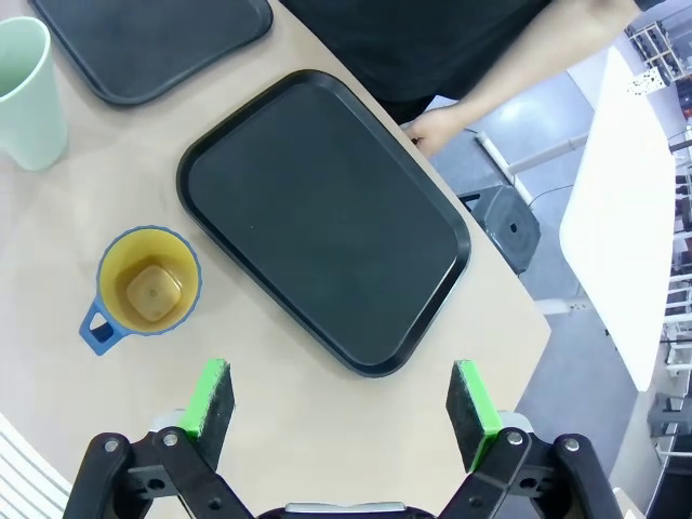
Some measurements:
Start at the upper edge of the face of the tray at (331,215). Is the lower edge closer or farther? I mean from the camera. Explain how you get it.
Normal (right, down, forward): (0.44, -0.16, -0.88)
Result: Closer.
